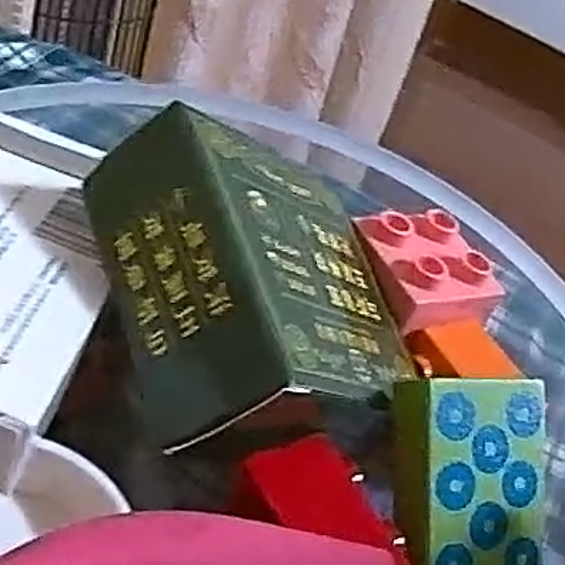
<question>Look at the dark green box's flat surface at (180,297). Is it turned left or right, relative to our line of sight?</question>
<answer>Left.</answer>
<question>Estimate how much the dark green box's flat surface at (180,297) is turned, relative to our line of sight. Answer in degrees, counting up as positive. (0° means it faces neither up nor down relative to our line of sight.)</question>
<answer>17</answer>
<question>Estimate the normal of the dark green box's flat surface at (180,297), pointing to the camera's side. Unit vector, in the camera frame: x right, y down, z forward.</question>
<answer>x=-0.42, y=-0.26, z=-0.87</answer>
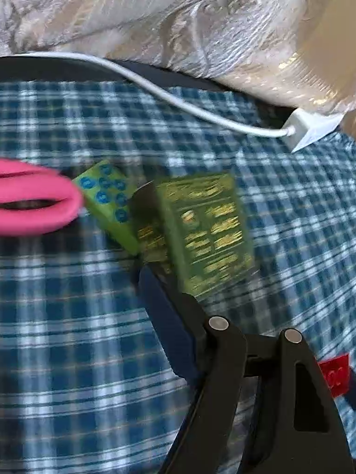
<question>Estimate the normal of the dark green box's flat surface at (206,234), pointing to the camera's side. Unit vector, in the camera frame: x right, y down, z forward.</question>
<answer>x=0.61, y=-0.20, z=-0.77</answer>
